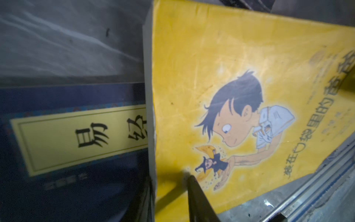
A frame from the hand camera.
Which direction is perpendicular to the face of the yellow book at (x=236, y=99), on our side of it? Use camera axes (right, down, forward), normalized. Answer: (0.37, 0.29, -0.88)
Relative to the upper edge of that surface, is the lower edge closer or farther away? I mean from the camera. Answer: farther away
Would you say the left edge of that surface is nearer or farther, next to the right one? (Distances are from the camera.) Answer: nearer
